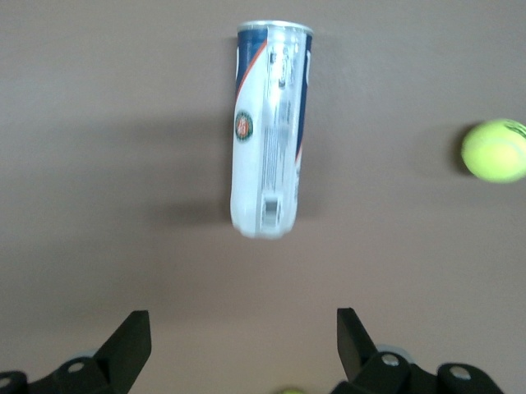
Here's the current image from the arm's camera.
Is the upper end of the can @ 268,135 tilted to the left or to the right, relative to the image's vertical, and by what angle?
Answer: 3 deg right
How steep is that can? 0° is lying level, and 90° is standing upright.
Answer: 1 deg
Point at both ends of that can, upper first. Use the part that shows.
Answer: 273,20 and 264,238
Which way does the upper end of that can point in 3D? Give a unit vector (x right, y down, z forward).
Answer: (0.04, -0.96, -0.27)
